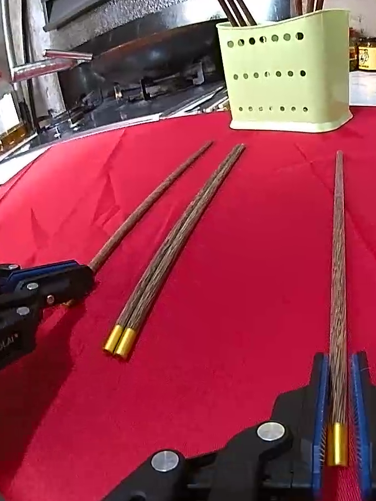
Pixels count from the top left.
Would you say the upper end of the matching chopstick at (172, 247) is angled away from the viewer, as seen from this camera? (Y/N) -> Y
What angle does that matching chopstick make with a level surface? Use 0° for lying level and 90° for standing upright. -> 0°.
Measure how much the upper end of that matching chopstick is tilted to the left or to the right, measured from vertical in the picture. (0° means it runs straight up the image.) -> 31° right.
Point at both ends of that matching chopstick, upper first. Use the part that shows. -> (243, 144) and (114, 356)
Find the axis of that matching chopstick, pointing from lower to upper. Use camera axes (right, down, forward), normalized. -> [0.35, -0.62, 0.70]
